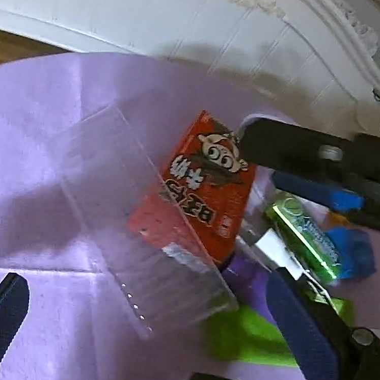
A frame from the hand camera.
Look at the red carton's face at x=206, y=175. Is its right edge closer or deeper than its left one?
deeper

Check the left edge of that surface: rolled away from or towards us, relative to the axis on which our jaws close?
towards

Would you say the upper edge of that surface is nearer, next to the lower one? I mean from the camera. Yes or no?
no

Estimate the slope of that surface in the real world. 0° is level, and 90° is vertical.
11°

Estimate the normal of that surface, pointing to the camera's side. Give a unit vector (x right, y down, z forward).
x=0.37, y=-0.46, z=-0.81

